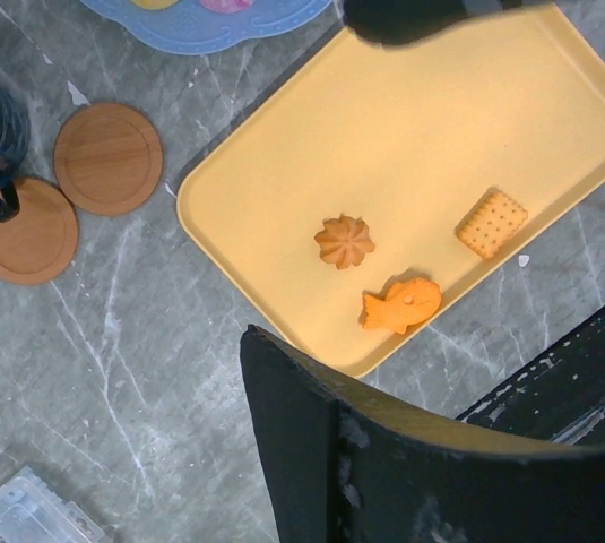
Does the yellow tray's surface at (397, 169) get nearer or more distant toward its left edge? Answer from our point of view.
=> nearer
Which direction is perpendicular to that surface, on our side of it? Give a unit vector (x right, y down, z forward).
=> x=0.28, y=0.14, z=-0.95
